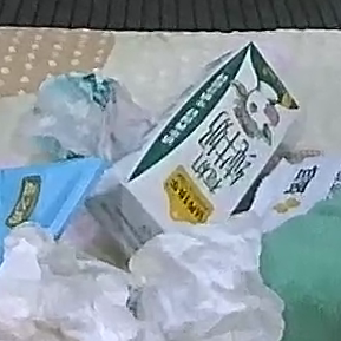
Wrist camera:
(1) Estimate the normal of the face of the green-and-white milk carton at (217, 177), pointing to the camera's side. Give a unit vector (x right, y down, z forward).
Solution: [0.63, -0.22, -0.74]
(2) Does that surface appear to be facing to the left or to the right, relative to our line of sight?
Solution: to the right
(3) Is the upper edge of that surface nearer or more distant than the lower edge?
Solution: more distant
